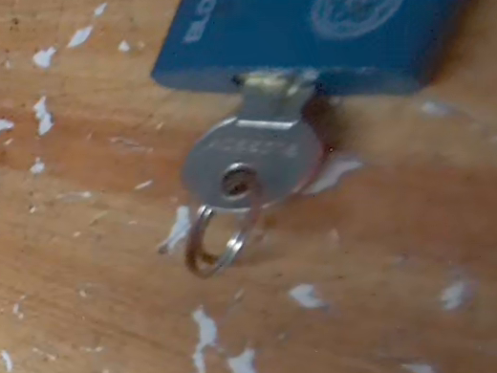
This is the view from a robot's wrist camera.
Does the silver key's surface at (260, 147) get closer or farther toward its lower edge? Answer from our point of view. Closer.
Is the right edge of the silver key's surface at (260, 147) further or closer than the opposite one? Closer.
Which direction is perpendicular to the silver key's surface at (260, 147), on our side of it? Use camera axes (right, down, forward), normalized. [-0.25, -0.25, -0.93]
